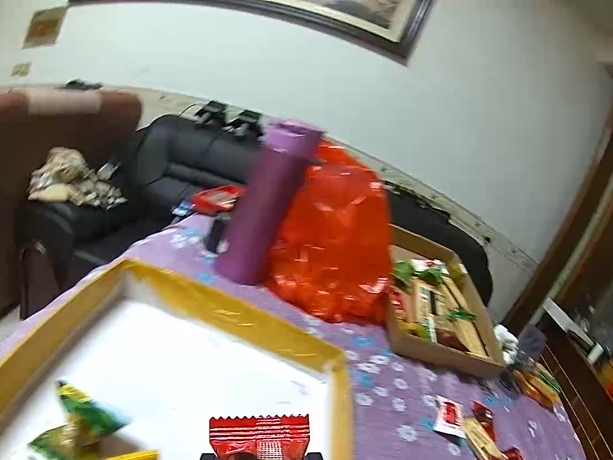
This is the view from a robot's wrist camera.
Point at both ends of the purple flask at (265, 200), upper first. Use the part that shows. (299, 121) and (232, 281)
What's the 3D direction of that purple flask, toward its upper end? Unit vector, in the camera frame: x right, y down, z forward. [0.41, -0.91, -0.11]
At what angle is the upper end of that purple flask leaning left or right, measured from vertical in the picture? 23 degrees right
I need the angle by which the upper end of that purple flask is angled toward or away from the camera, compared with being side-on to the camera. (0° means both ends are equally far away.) 4 degrees toward
